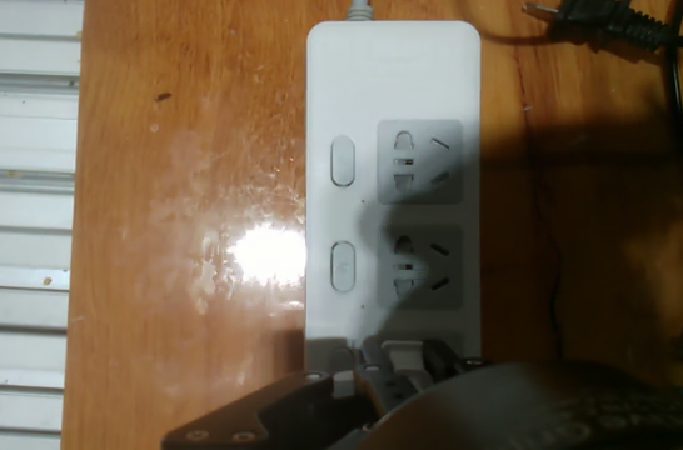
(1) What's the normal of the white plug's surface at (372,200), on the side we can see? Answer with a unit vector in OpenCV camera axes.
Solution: (0.05, -0.02, -1.00)
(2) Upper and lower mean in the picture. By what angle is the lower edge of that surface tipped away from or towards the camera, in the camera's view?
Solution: towards by 4°
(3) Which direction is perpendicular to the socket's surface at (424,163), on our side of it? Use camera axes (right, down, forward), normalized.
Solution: (0.05, -0.02, -1.00)
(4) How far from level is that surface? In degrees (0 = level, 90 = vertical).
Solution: 1°
